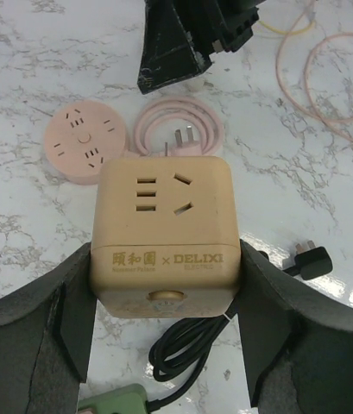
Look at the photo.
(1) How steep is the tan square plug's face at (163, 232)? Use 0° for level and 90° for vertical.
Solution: 16 degrees
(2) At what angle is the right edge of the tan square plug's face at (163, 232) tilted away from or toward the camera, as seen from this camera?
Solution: toward by 3 degrees
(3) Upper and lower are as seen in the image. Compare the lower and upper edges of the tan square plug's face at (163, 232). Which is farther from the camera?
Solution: upper
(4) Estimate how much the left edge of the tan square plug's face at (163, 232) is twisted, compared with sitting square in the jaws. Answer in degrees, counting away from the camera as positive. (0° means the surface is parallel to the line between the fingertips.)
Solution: 1
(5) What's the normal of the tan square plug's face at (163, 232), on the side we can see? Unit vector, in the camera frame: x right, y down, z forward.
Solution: (-0.01, -0.50, -0.86)
